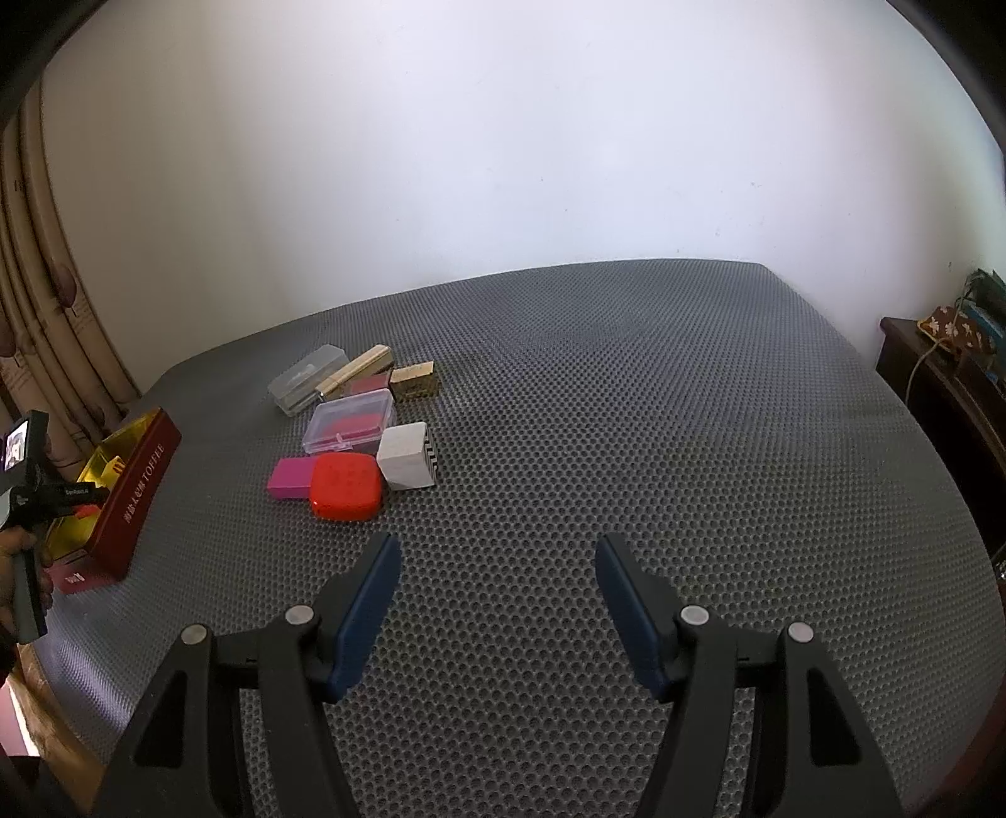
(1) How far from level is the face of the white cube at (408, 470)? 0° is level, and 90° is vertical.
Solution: 84 degrees
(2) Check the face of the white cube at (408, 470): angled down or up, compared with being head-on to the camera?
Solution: down
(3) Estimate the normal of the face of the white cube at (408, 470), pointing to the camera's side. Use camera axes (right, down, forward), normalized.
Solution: (0.05, 0.55, -0.84)
